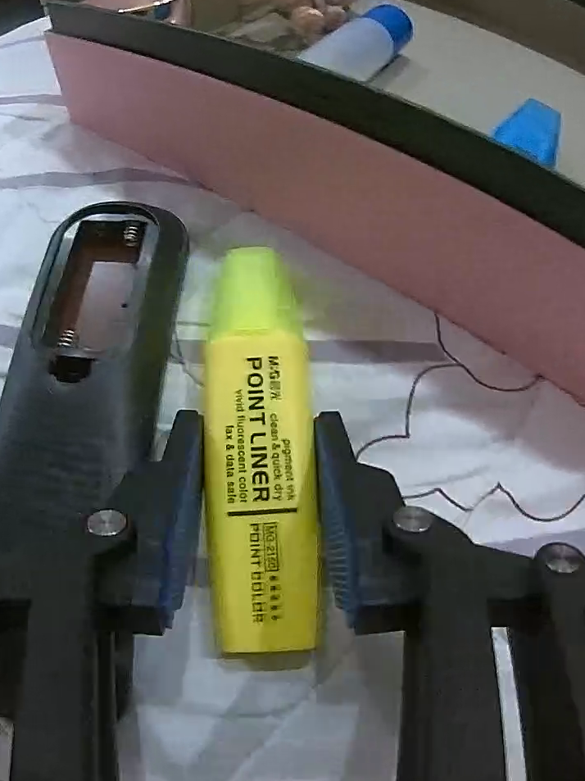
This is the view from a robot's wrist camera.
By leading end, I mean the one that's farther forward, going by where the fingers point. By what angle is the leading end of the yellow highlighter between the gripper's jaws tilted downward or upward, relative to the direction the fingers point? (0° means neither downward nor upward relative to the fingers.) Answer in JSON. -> {"direction": "up", "degrees": 44}
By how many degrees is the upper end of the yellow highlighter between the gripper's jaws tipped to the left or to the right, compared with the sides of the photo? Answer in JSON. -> {"direction": "left", "degrees": 2}
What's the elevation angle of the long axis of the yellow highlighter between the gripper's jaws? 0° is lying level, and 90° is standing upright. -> 4°
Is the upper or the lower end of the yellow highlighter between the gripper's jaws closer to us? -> the lower end
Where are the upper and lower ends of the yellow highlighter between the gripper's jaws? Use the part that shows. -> (255, 247) and (268, 653)
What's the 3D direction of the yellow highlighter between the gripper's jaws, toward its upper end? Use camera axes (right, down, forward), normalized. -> x=-0.06, y=-0.94, z=0.35
